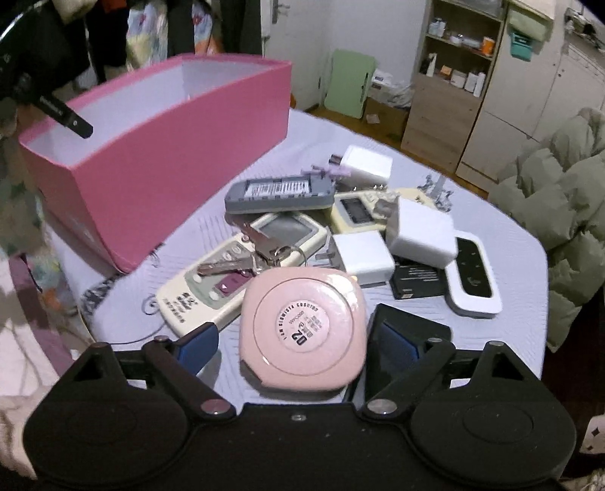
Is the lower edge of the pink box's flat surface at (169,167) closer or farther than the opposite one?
Farther
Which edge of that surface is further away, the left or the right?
Right
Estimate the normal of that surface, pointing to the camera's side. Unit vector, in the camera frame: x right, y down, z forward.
(0.88, 0.40, -0.24)
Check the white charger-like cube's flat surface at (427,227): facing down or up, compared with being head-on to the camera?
Up
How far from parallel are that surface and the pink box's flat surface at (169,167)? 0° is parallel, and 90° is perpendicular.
83 degrees
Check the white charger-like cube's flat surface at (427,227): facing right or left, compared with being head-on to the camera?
Right
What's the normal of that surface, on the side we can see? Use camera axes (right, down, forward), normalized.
(0.14, -0.53, -0.84)
